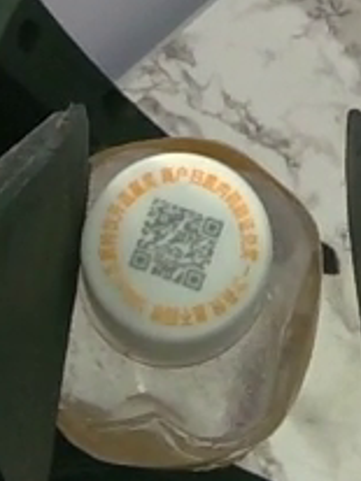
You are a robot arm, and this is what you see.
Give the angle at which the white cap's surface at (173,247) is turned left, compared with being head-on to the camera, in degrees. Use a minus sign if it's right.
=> 3
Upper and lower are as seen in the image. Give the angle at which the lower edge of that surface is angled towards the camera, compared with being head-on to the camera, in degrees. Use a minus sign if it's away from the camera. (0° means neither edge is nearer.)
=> 5
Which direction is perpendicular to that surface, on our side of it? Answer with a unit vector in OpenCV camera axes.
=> (-0.04, -0.09, -0.99)
